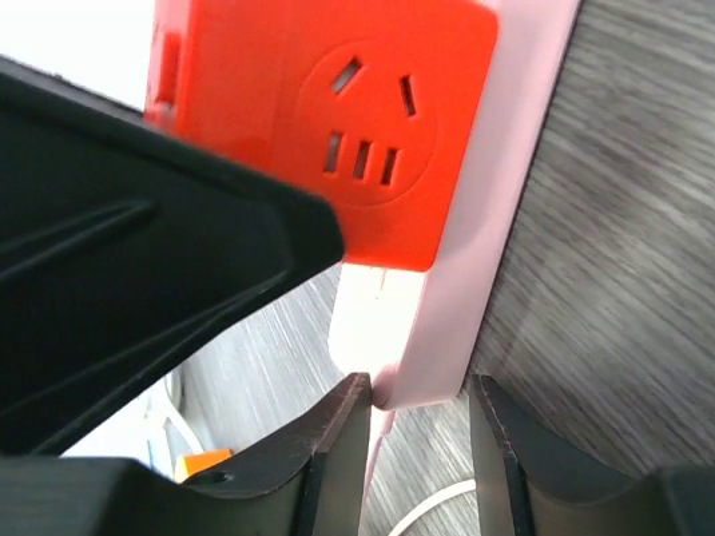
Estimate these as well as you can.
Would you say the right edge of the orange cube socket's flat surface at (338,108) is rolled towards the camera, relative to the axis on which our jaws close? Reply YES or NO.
NO

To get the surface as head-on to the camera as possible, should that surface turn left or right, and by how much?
turn it 24° left

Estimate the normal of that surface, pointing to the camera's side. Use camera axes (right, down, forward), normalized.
[0.43, 0.35, -0.83]

